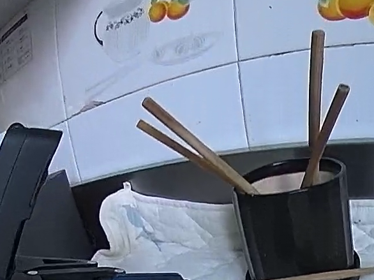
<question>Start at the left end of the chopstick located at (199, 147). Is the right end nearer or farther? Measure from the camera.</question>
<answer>Farther</answer>
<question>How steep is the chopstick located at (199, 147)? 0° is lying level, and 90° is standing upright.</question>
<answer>51 degrees</answer>
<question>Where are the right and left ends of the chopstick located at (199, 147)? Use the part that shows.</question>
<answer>(255, 196) and (144, 98)</answer>
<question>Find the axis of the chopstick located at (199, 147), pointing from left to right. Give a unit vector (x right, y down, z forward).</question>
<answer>x=0.67, y=0.58, z=0.47</answer>
